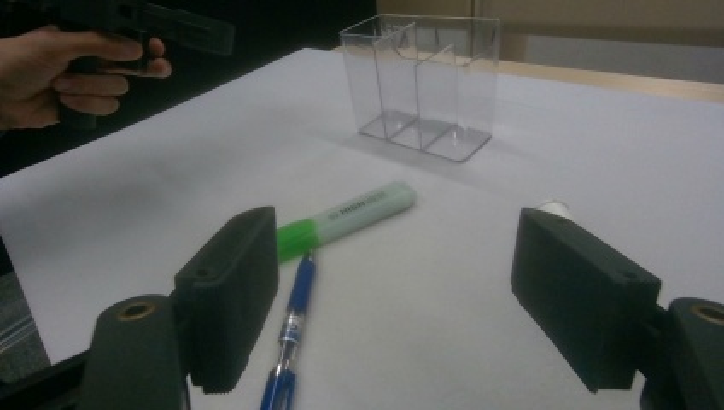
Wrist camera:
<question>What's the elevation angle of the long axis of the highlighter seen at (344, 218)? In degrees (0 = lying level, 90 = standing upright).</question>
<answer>0 degrees</answer>
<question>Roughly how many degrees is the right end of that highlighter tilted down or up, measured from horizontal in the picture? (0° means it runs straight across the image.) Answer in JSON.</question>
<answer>{"direction": "up", "degrees": 23}</answer>
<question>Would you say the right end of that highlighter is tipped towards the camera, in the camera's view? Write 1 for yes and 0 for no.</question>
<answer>0</answer>
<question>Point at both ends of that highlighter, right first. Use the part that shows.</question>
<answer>(413, 189) and (274, 248)</answer>
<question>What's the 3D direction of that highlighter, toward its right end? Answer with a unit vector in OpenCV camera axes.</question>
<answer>(0.89, -0.37, 0.24)</answer>
